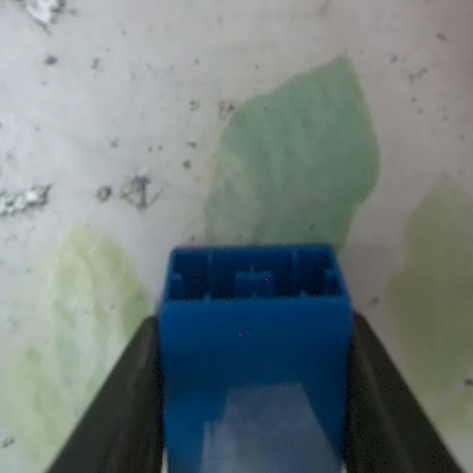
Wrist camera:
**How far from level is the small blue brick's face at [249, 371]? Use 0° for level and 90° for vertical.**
15 deg

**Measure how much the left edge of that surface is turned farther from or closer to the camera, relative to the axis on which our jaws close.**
2 deg closer to the camera

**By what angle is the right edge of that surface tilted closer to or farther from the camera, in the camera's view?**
2 deg farther from the camera

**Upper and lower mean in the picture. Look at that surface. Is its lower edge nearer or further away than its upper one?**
further away

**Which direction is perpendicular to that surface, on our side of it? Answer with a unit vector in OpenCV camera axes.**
x=0.00, y=0.31, z=-0.95

